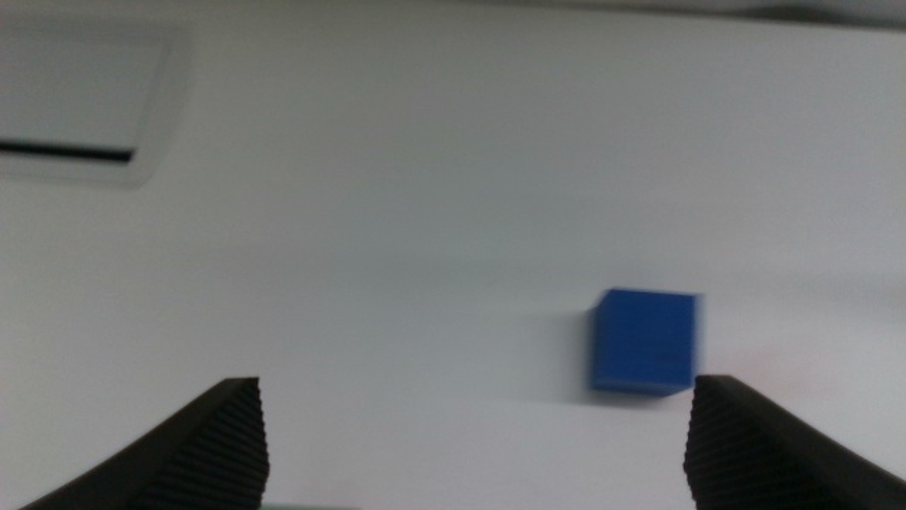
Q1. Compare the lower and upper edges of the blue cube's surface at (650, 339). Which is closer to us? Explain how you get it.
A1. Normal (right, down, forward): [-0.03, -0.28, -0.96]
Result: lower

